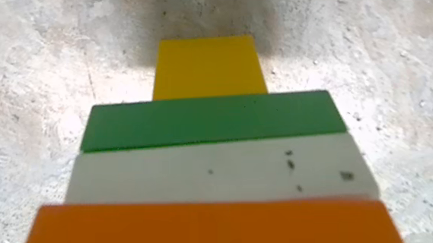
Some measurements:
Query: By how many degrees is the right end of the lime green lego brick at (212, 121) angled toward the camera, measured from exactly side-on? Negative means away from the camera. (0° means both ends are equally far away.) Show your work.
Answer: Ends: right (344, 110); left (80, 132)
Axis, left to right (right, down, forward): x=0.99, y=-0.08, z=0.08
Result: -5
